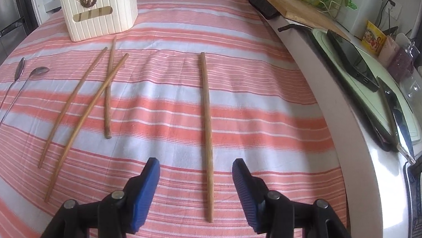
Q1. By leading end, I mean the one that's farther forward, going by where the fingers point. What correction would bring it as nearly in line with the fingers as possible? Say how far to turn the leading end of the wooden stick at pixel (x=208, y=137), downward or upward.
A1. turn it down by 39 deg

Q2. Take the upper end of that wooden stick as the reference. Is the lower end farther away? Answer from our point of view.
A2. no

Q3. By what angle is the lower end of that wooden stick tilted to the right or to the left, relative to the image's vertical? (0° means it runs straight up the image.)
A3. right by 3 deg

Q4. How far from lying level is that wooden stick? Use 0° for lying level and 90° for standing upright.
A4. 0 deg

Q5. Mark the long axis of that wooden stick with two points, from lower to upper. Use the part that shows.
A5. (x=211, y=222) and (x=203, y=52)

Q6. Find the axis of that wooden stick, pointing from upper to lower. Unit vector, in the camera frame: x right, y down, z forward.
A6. x=0.05, y=0.82, z=-0.57

